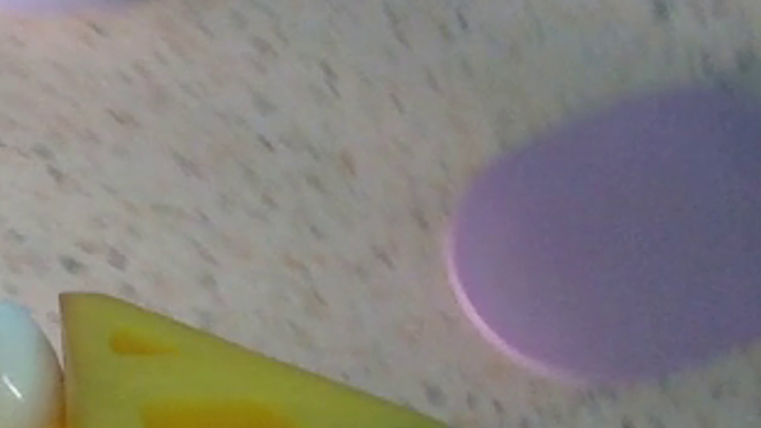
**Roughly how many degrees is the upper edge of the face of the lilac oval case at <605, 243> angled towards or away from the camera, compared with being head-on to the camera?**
Away by 8°

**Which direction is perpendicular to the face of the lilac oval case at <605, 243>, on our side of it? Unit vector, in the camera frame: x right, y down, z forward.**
[-0.03, -0.15, -0.99]

